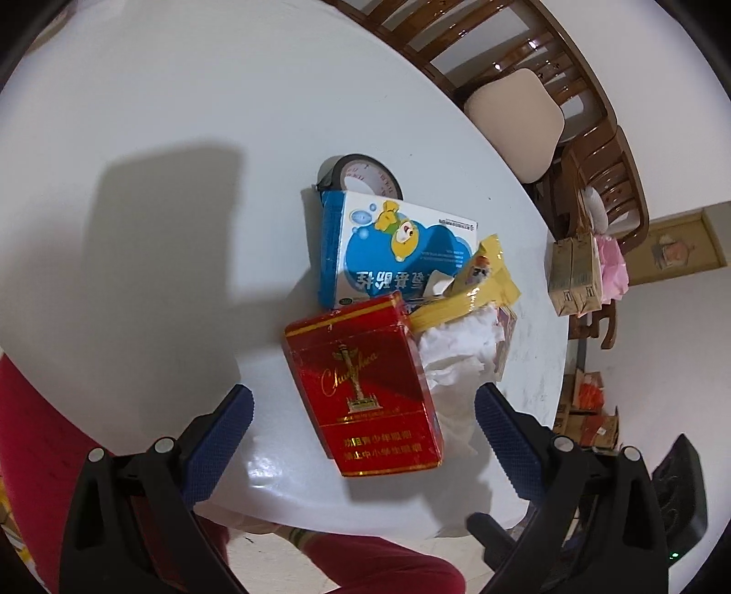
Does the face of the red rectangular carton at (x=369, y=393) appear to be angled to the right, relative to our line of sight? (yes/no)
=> no
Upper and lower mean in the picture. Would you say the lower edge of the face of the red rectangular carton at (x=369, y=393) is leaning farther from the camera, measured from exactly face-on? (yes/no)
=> yes
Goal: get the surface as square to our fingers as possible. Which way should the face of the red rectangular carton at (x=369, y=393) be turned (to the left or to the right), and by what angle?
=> turn it to the right by 17 degrees
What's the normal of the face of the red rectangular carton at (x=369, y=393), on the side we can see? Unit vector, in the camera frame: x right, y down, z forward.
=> (-0.26, 0.10, -0.96)
